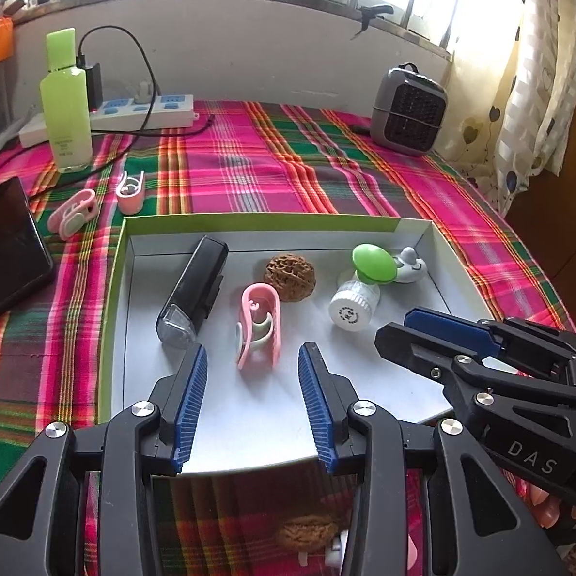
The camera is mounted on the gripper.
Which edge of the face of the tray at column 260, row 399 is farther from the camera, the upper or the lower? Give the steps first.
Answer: Normal (right, down, forward): [0.22, -0.59, -0.77]
Result: The upper edge
